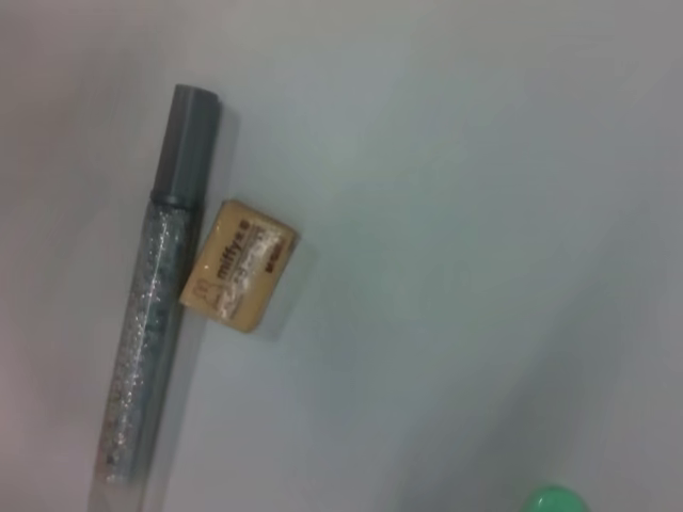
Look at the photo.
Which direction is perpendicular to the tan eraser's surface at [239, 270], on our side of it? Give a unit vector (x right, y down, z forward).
x=-0.05, y=0.08, z=-1.00

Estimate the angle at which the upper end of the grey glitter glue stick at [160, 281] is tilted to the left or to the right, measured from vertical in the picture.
right by 12°

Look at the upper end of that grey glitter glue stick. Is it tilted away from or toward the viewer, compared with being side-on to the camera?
toward

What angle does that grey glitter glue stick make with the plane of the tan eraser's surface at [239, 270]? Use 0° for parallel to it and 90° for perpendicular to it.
1°

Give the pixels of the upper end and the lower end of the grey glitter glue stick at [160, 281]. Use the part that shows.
[199, 89] and [116, 485]

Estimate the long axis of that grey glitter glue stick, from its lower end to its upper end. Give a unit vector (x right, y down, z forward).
x=0.23, y=-0.97, z=-0.10

